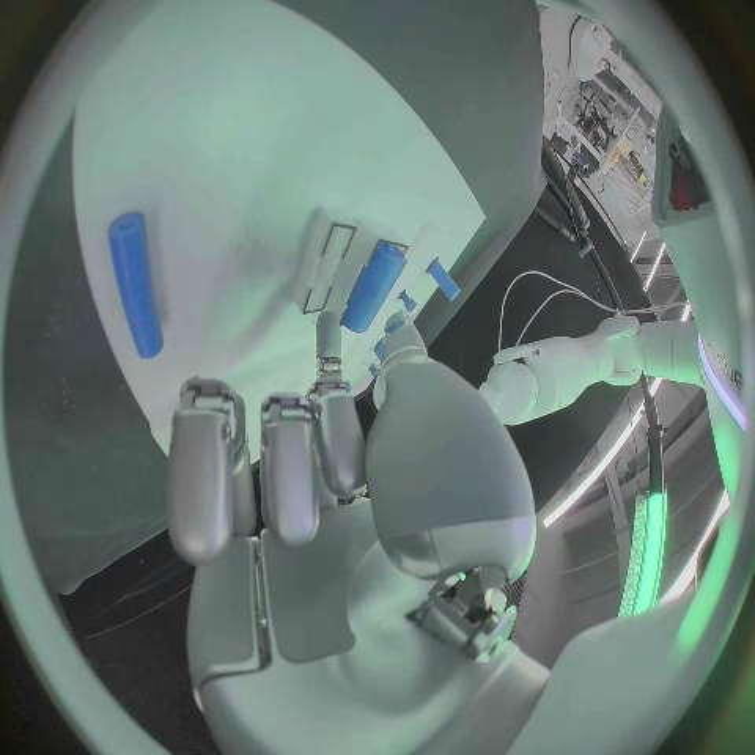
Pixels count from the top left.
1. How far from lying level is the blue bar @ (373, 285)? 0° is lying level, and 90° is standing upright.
2 degrees
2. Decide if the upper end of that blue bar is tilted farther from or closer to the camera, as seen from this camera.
Closer to the camera
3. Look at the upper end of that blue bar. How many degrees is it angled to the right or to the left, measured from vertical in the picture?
To the right by 31 degrees
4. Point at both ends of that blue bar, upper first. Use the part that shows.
(400, 241) and (348, 329)
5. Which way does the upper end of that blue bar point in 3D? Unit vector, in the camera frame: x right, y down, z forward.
(0.56, -0.59, -0.58)
